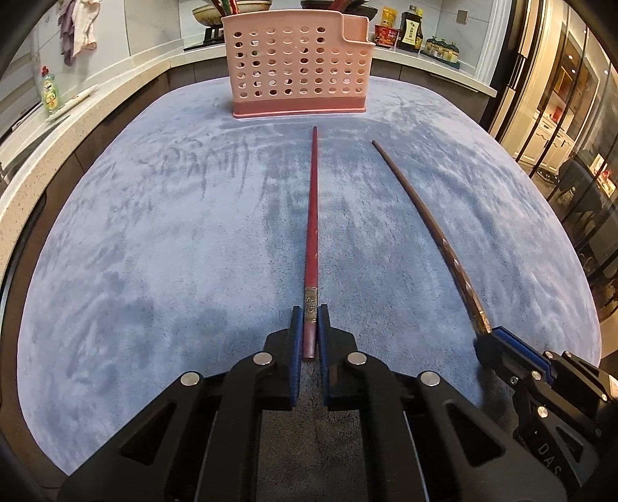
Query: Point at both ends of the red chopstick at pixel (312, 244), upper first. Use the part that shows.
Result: (315, 126) and (309, 361)
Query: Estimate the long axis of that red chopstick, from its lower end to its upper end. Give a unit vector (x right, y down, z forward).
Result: (0.03, -0.82, 0.58)
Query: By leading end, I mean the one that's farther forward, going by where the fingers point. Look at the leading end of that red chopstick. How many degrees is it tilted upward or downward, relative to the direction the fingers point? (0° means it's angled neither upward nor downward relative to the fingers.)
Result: 39 deg upward
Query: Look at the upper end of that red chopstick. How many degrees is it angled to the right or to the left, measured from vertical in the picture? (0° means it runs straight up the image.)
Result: 1 deg to the right
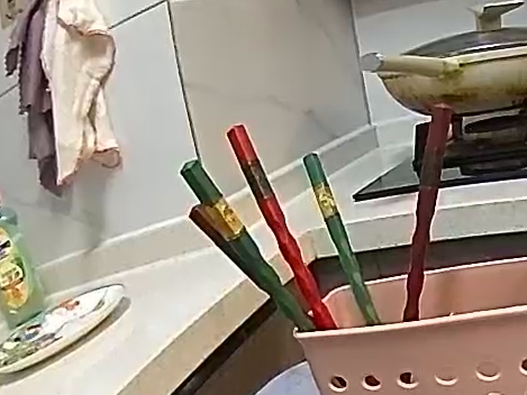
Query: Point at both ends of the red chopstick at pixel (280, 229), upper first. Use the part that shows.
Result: (233, 125) and (330, 333)
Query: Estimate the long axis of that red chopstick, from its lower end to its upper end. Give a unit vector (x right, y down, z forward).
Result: (-0.45, -0.89, 0.05)
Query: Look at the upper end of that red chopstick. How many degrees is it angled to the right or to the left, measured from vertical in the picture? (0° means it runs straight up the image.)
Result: 25 deg to the left
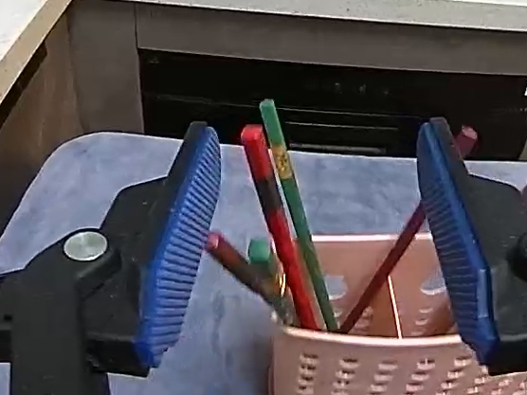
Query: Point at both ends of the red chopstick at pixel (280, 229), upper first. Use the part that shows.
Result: (248, 124) and (314, 332)
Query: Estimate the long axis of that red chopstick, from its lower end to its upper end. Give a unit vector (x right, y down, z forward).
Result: (-0.23, -0.75, -0.63)
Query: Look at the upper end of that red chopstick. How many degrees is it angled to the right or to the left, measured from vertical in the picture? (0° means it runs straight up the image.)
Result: 18 deg to the left
